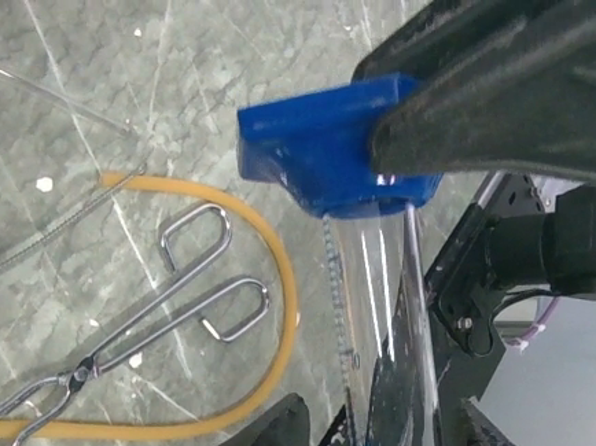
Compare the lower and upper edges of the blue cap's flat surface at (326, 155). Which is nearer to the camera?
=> upper
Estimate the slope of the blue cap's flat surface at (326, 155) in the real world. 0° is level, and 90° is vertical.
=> 65 degrees
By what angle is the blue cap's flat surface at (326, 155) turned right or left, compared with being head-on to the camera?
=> left by 13 degrees
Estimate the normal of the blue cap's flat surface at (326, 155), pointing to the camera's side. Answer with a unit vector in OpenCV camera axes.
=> [-0.23, 0.53, -0.81]
